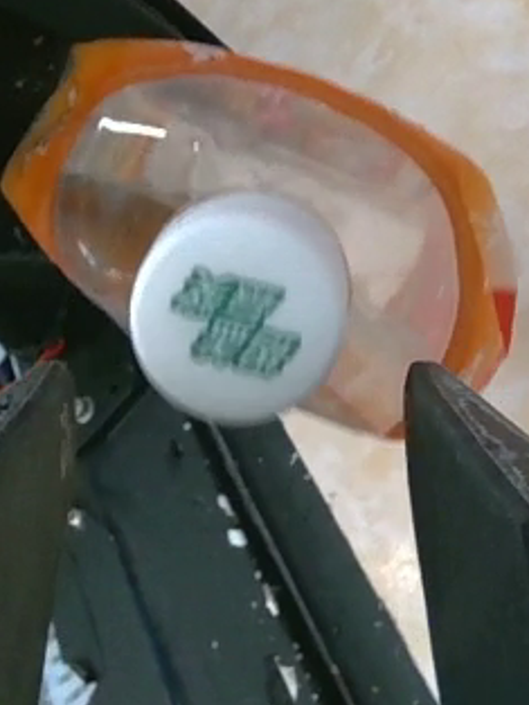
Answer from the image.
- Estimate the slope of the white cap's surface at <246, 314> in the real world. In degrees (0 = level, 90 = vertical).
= 52 degrees
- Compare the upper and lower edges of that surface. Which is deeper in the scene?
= The lower edge
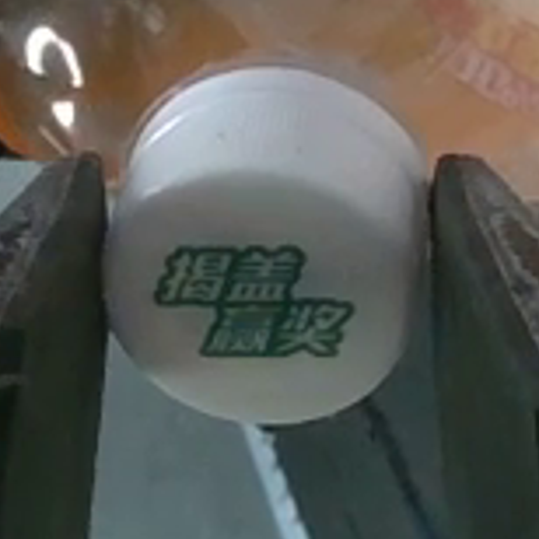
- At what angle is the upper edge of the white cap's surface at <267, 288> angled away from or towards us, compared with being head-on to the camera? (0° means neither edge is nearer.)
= 29 degrees towards us
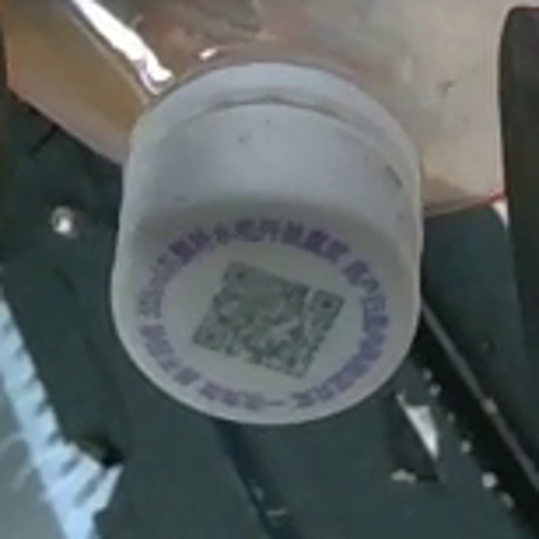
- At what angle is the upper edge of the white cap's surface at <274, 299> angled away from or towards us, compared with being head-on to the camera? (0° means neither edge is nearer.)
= 42 degrees towards us
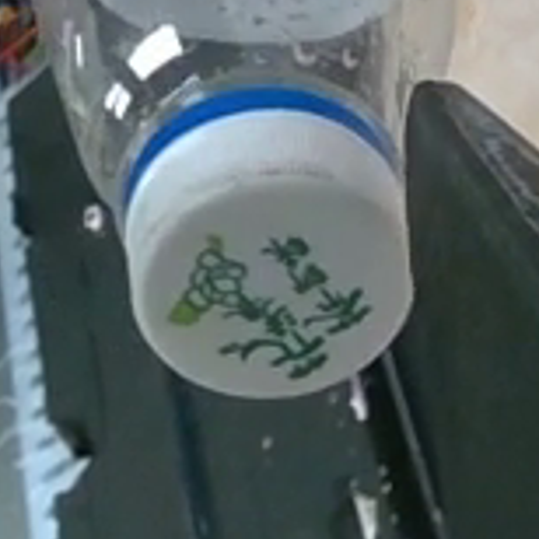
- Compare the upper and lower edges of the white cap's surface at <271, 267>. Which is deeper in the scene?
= The lower edge
